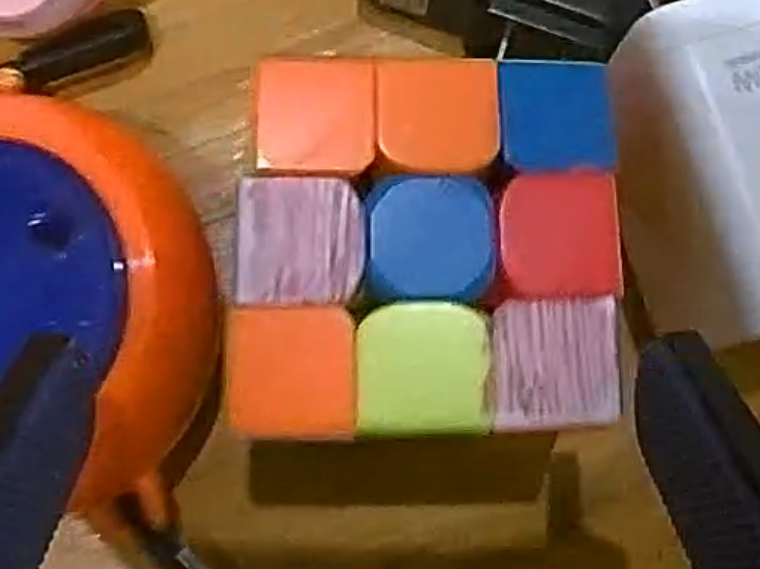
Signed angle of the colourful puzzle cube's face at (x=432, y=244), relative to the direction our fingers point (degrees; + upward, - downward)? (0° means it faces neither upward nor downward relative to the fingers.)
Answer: 36
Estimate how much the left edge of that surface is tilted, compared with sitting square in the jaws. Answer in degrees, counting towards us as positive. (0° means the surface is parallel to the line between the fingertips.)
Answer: 0
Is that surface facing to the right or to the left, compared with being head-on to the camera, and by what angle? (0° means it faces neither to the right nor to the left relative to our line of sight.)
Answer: 6° right.
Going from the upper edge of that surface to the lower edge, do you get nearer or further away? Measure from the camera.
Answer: Nearer.
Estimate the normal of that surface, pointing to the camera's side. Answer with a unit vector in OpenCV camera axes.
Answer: (0.04, -0.16, -0.99)
